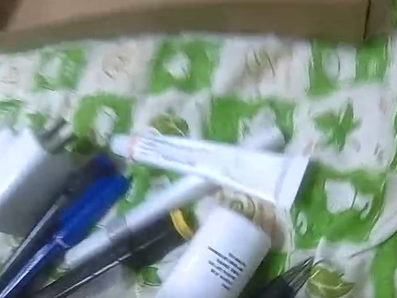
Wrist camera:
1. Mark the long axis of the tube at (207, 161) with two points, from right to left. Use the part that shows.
(302, 188) and (111, 138)
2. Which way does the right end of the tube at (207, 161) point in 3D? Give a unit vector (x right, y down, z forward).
x=0.83, y=0.20, z=-0.52
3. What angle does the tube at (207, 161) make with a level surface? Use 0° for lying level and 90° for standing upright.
7 deg
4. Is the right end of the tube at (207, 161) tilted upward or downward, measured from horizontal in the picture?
downward
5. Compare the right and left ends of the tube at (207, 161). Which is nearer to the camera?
the right end
